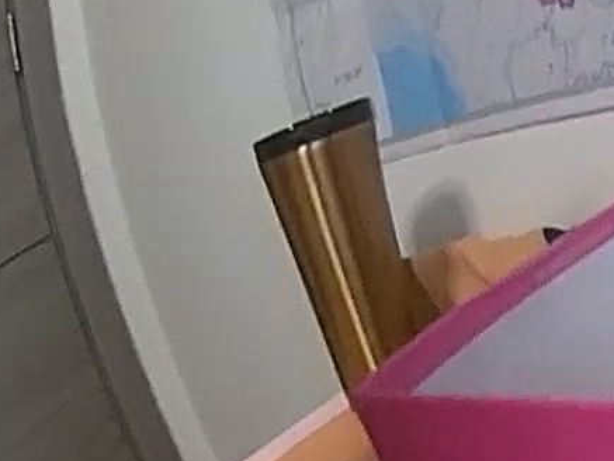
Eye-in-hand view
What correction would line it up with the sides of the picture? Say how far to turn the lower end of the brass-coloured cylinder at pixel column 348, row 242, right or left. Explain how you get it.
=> Ends: lower column 396, row 365; upper column 307, row 118
Result: Turn it left by 20 degrees.
